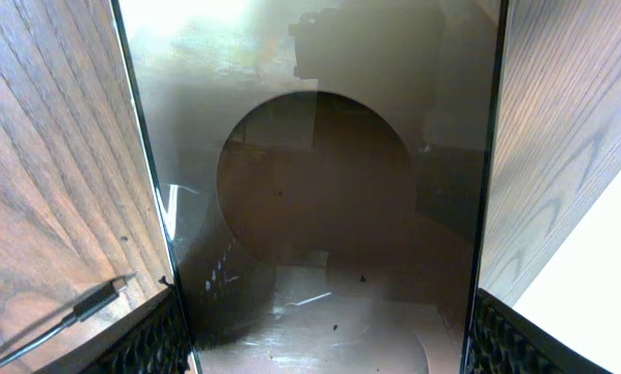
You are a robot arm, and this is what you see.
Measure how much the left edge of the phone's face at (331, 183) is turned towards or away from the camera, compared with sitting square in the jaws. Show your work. Normal (right, down, forward): x=-0.12, y=0.27, z=-0.96
Line between the fingertips: x=1.00, y=0.01, z=-0.07
Result: away by 3°
